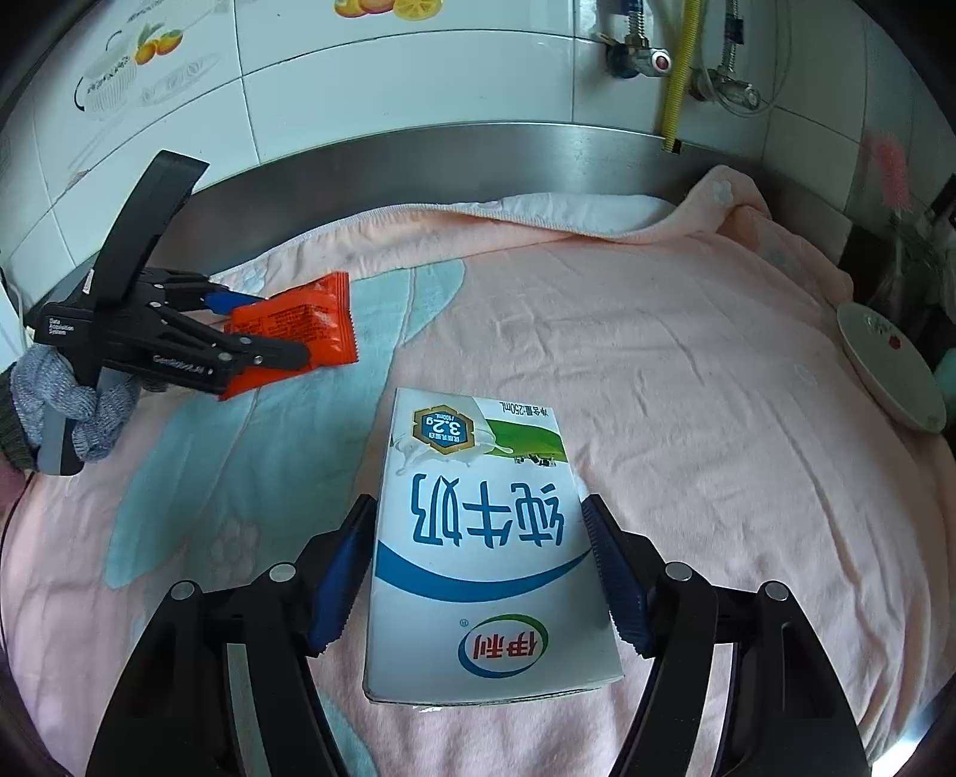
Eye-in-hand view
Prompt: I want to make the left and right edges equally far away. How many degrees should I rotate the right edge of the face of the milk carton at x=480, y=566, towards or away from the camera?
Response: Turn it 10 degrees towards the camera.

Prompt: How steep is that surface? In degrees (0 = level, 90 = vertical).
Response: 14 degrees.

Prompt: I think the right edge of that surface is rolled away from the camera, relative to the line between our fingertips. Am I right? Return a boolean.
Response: True

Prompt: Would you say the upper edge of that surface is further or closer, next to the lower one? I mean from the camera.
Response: Further.

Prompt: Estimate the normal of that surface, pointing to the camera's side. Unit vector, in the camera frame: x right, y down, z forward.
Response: x=0.16, y=-0.74, z=-0.65

